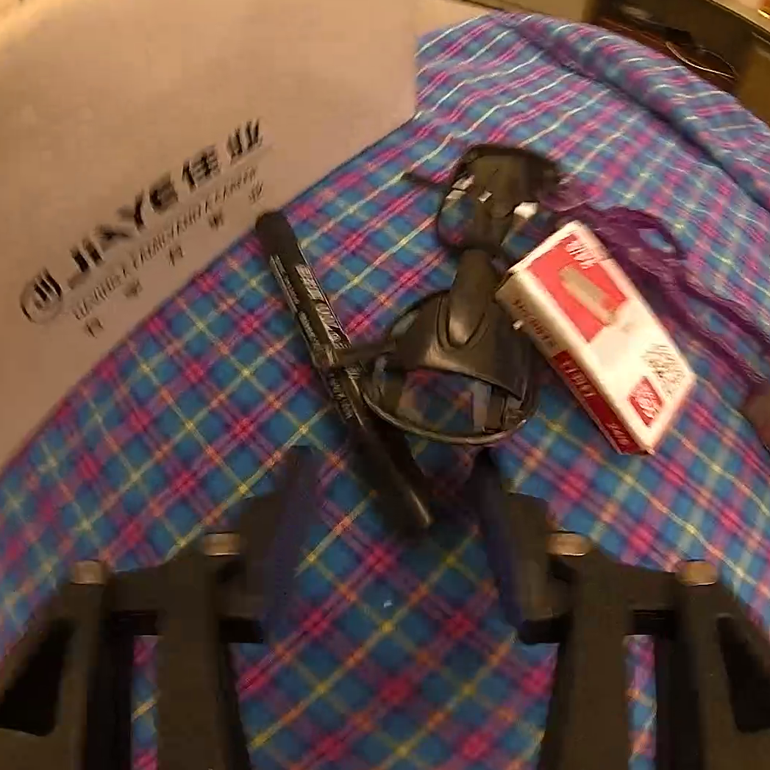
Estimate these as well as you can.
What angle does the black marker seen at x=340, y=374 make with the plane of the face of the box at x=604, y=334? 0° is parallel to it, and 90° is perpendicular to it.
18°
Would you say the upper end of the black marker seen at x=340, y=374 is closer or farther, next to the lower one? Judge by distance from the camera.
farther
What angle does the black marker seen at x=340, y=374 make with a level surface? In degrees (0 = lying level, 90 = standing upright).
0°
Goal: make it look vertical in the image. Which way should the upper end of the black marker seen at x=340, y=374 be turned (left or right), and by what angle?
turn it right by 26°
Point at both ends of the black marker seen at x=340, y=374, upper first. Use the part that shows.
x=266, y=212 and x=419, y=533
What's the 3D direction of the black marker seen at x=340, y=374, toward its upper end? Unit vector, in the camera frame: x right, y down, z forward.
x=-0.43, y=-0.81, z=0.40
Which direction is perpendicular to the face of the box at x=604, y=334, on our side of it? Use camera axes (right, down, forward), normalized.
x=0.19, y=-0.20, z=-0.96
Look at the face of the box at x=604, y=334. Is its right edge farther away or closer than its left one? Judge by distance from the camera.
farther away
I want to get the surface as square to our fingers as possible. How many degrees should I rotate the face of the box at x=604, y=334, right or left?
turn it left by 14°
